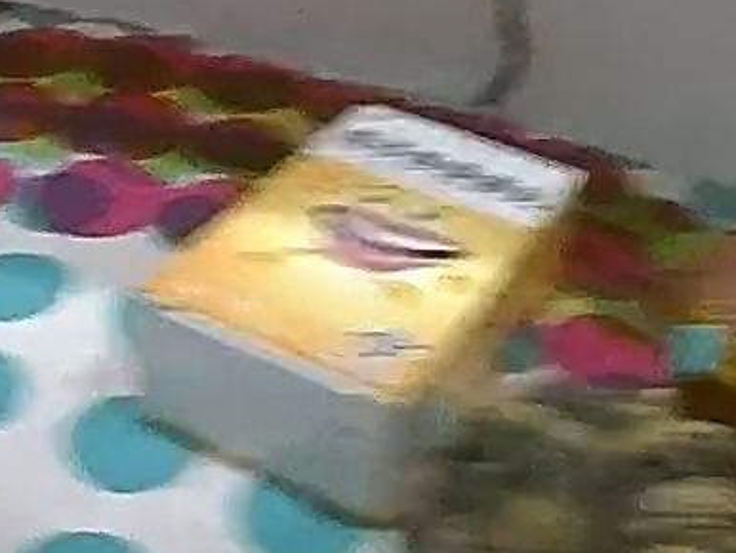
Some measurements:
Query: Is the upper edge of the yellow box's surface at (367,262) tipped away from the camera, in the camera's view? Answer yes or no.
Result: yes
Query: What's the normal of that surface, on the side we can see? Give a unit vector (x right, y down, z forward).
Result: [0.09, -0.79, -0.60]
